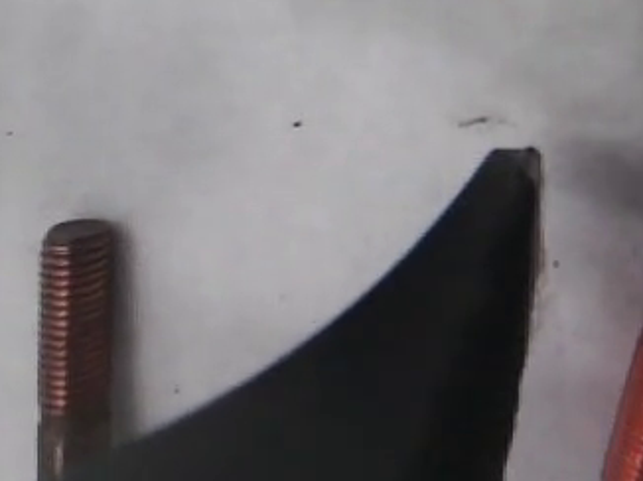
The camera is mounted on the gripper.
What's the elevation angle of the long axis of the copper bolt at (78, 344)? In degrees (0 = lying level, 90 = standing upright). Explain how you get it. Ends: upper (83, 219); lower (74, 477)
Axis, lower to upper (right, down, forward): [0.03, -0.92, -0.40]
Up: [-0.39, 0.41, -0.83]
Result: 3 deg
